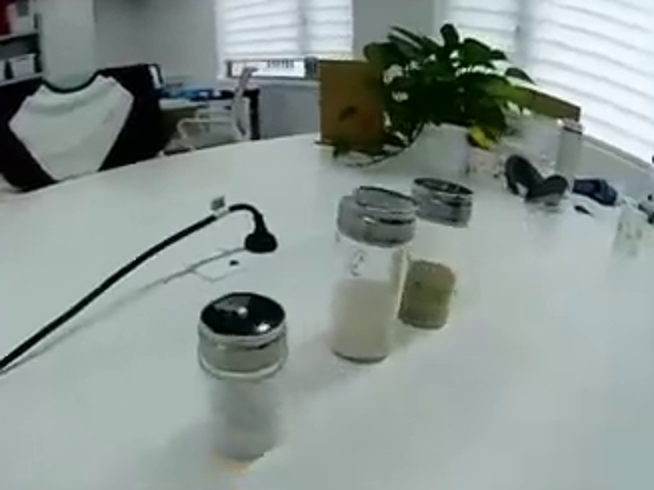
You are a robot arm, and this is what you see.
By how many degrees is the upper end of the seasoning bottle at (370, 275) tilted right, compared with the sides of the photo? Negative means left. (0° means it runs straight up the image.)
7
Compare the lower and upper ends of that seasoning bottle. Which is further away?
Lower
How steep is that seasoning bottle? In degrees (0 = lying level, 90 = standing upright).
89 degrees
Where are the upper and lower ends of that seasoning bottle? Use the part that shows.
(378, 188) and (357, 360)
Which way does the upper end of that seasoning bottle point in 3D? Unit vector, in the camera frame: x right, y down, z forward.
[0.06, -0.92, -0.40]
